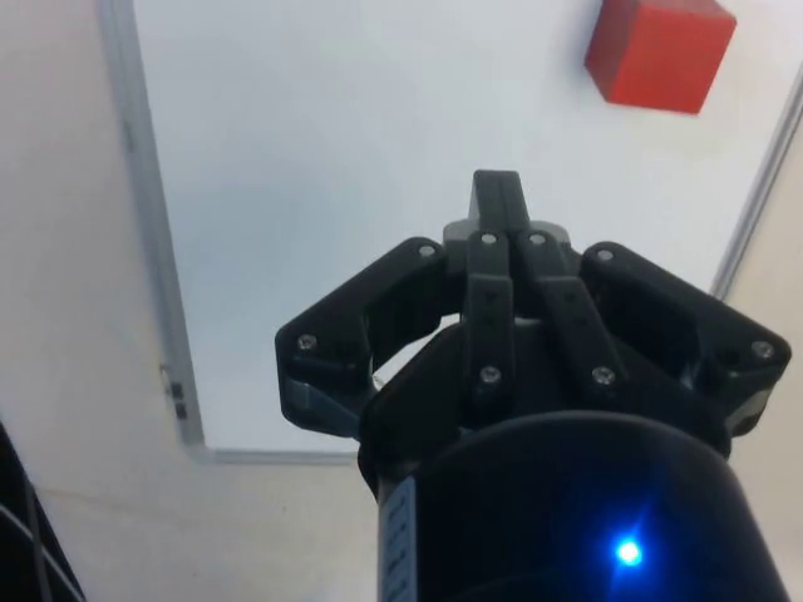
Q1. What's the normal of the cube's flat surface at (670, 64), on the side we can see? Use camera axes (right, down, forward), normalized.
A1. [-0.09, 0.72, -0.68]

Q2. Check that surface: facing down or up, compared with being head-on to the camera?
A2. Down

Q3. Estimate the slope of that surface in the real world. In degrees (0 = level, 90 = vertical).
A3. 8 degrees

